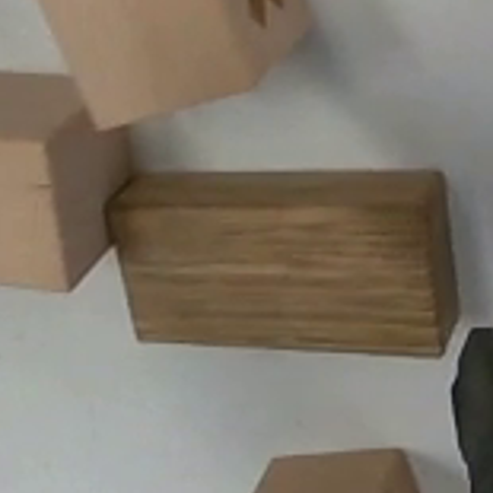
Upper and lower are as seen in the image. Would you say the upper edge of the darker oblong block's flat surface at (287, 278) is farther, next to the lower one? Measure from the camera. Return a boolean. false
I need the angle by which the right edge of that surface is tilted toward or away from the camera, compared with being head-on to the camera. 21 degrees toward
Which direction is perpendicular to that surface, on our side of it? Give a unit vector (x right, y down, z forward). [-0.33, 0.48, -0.81]
